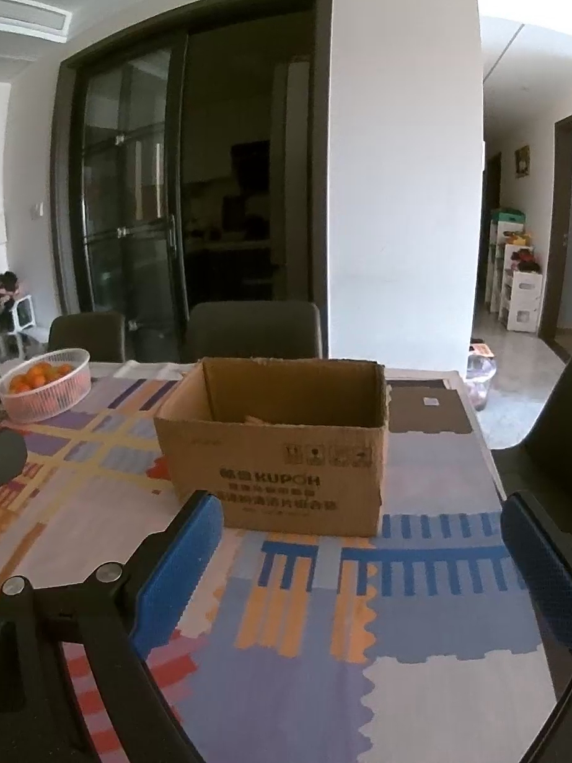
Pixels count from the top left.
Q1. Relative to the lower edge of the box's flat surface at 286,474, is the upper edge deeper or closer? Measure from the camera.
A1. Closer

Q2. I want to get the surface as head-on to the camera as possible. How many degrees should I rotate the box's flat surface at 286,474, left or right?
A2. Turn it 15 degrees right

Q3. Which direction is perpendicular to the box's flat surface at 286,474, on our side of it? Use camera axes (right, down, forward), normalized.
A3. x=-0.21, y=0.46, z=-0.86

